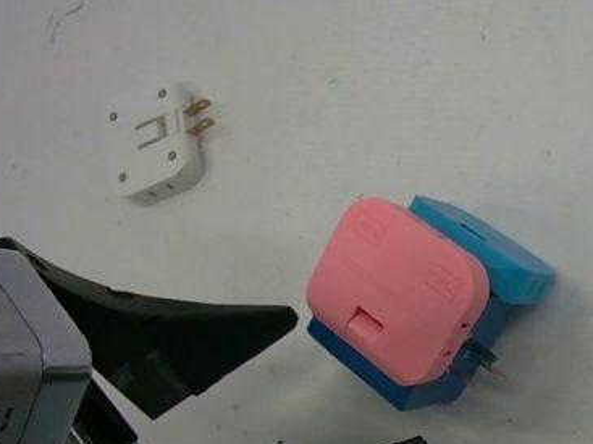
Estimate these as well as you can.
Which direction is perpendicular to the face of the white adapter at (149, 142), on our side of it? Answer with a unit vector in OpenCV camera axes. (-0.51, -0.31, -0.81)
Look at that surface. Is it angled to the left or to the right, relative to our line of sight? left
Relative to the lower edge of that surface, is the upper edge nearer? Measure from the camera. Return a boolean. false
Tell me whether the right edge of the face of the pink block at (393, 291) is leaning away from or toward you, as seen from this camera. toward
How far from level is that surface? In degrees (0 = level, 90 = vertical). 12 degrees
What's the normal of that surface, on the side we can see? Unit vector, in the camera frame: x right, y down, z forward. (-0.64, -0.14, -0.76)
